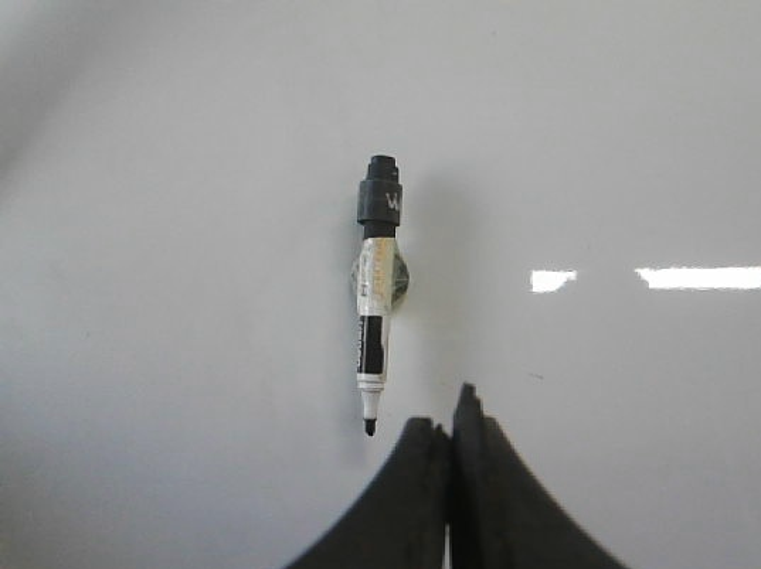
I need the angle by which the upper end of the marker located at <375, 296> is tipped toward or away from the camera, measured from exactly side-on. away from the camera by 4 deg
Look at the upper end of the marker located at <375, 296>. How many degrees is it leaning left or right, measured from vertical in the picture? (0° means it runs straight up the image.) right by 3 deg
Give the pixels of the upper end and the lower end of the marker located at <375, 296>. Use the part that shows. <381, 155> and <368, 435>
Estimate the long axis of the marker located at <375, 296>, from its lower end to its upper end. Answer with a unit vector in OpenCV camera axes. (0.05, -0.99, 0.09)
